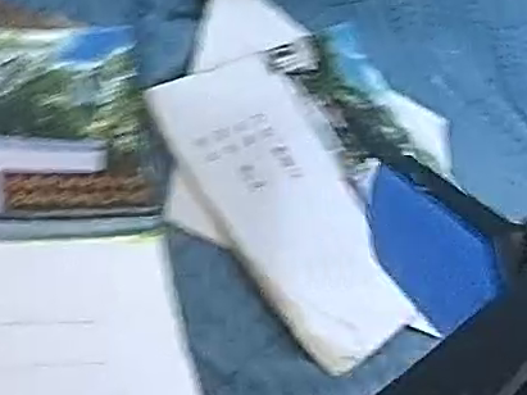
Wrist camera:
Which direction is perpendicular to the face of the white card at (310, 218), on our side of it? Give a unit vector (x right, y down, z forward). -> x=0.60, y=-0.45, z=-0.66
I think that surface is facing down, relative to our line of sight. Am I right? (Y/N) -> N
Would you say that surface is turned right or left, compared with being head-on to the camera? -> right
